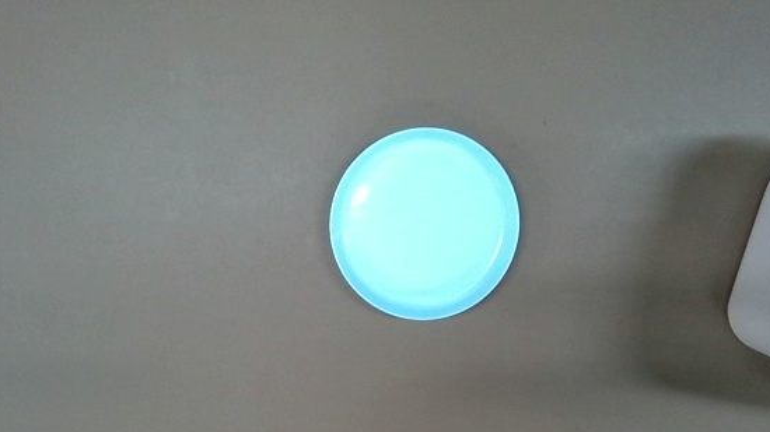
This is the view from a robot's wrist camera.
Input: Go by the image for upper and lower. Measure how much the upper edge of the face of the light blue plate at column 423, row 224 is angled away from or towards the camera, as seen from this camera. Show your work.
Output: Normal (right, down, forward): (-0.04, 0.01, -1.00)
Result: 2° towards the camera
